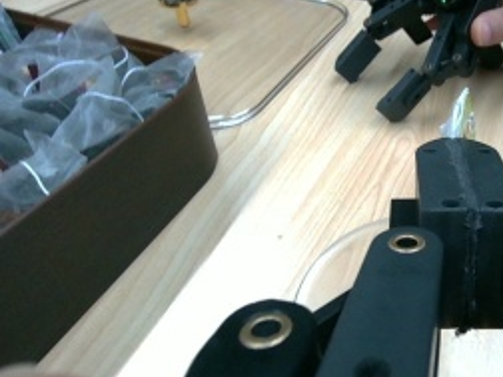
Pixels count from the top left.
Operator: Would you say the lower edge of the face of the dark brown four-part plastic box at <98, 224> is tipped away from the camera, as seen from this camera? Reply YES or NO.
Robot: YES
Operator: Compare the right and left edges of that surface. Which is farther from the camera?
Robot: The right edge.
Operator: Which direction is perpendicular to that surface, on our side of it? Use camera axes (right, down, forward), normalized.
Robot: x=0.86, y=0.25, z=-0.44
